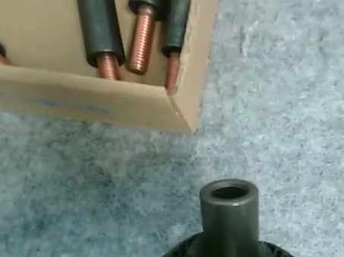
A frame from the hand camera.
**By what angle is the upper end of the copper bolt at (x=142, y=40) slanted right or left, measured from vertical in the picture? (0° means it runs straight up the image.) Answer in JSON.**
{"direction": "right", "degrees": 11}

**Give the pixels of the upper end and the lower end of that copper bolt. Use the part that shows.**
(x=149, y=5) and (x=136, y=73)

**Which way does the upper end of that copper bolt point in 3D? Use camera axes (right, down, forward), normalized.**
x=0.21, y=-0.98, z=0.02

